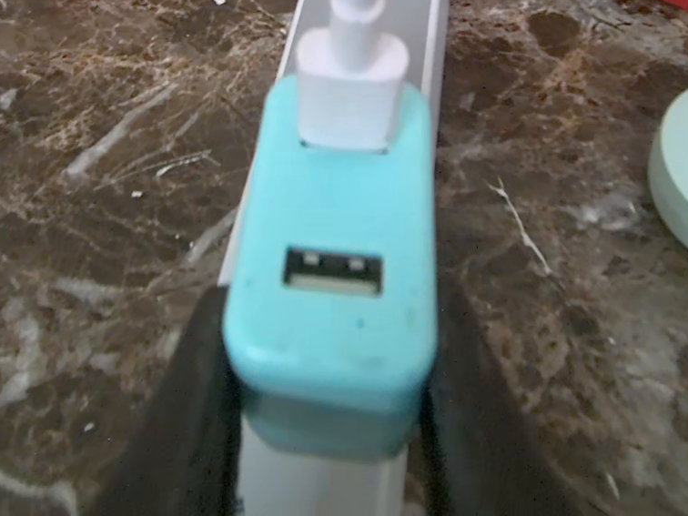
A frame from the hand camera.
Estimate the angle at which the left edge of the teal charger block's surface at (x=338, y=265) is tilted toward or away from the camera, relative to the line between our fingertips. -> 2 degrees away
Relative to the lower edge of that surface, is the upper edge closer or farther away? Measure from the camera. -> farther away
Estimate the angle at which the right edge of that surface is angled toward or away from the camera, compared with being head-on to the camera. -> 1 degree toward
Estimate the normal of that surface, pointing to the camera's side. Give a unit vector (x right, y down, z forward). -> (-0.01, -0.28, -0.96)
